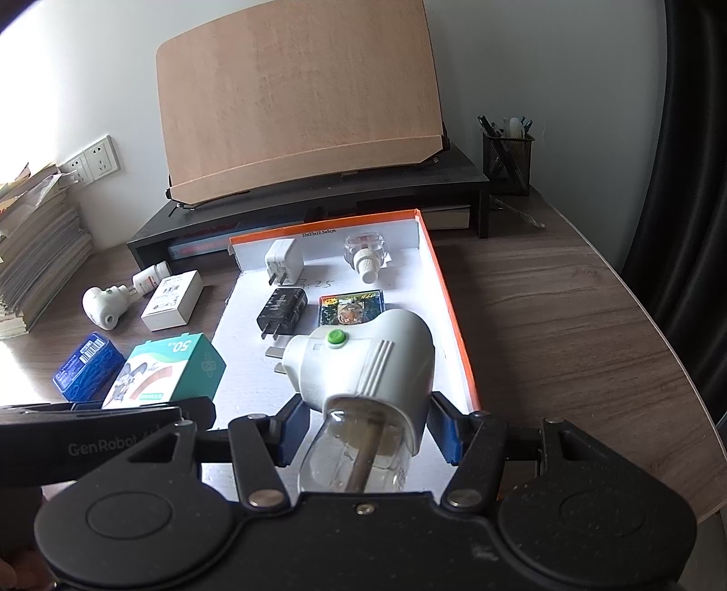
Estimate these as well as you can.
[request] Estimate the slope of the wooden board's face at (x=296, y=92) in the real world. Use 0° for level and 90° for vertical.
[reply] 75°.
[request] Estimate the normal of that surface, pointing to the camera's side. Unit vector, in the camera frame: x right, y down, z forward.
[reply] (-0.05, 0.40, -0.91)
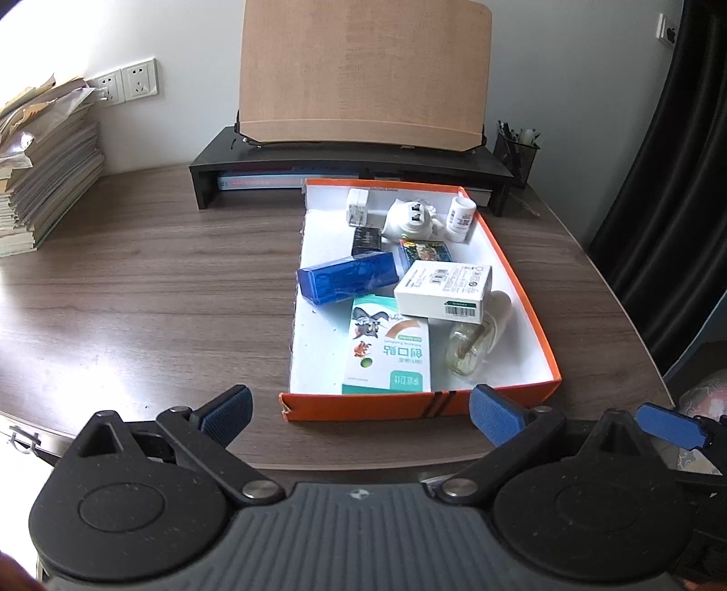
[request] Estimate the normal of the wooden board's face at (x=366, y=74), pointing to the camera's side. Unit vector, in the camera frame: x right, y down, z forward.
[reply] (0.07, 0.50, -0.86)
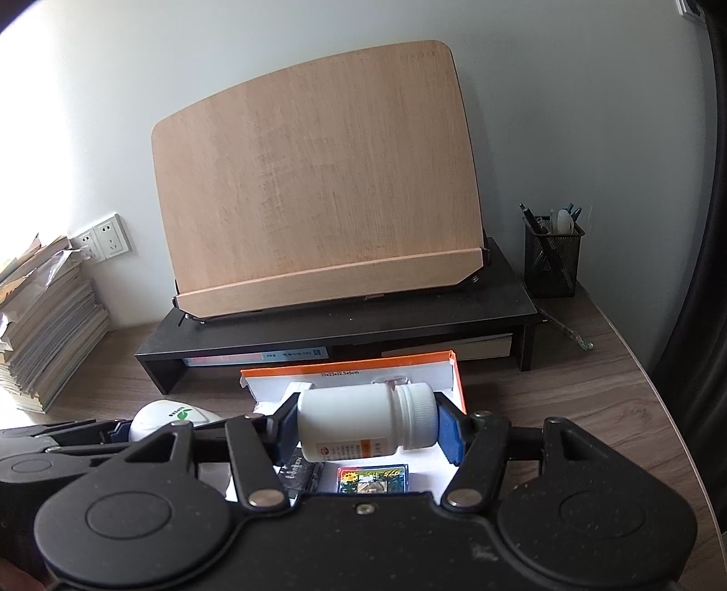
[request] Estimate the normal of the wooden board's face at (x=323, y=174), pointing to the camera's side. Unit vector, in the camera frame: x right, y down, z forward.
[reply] (-0.14, 0.28, -0.95)
